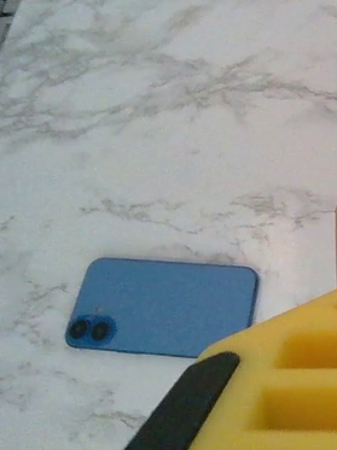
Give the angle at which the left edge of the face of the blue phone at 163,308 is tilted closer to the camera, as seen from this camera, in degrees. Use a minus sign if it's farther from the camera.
-28
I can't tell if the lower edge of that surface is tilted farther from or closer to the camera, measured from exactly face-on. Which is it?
Closer to the camera
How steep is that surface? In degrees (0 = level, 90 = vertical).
1 deg
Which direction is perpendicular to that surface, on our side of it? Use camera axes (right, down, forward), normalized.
(-0.45, -0.33, -0.83)
